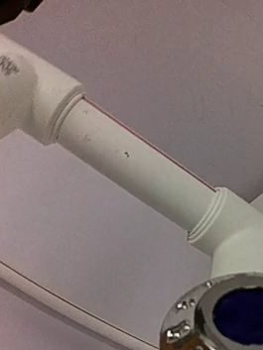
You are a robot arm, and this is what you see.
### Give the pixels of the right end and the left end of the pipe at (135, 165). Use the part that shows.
(204, 213) and (66, 116)

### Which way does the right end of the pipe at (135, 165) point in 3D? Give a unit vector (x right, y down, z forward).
[0.82, 0.57, -0.02]

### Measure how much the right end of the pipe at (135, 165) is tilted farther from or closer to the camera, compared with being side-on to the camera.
2° closer

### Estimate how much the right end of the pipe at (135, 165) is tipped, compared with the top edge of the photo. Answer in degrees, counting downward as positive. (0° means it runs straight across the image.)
35

